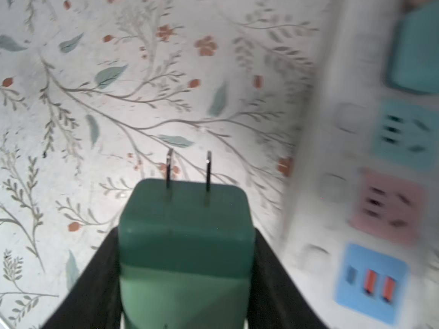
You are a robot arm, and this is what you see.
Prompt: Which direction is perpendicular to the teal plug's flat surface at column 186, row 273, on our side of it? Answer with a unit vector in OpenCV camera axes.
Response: (0.06, 0.40, -0.92)

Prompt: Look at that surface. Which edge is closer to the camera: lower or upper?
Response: Upper

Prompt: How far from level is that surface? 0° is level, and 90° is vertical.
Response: 15 degrees

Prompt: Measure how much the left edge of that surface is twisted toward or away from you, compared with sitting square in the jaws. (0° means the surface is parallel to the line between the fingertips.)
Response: 4 degrees away

